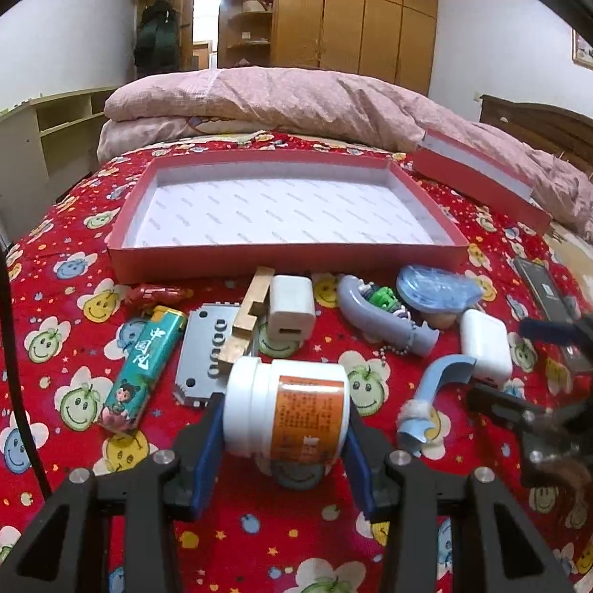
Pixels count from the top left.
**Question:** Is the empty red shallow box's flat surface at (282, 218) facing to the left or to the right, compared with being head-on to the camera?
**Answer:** to the right

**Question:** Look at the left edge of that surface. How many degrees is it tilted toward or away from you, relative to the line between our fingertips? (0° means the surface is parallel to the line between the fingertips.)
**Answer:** toward me by 3 deg

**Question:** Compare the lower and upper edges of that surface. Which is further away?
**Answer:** the upper edge

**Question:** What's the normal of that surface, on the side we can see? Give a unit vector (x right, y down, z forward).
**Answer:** (0.12, -0.67, -0.73)

